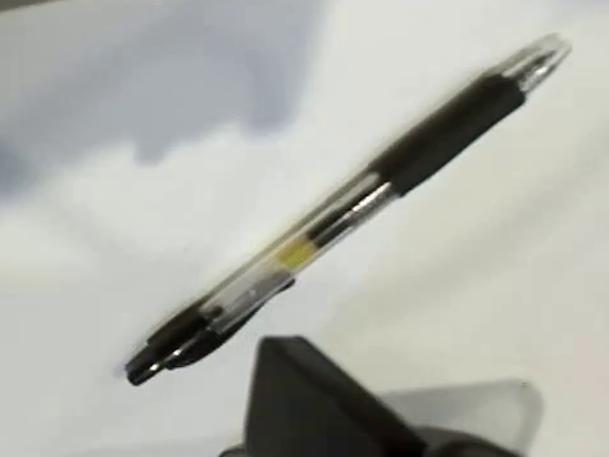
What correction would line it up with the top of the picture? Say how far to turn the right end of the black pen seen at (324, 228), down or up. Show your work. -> Ends: right (560, 38); left (131, 383)
Result: Turn it 39 degrees down
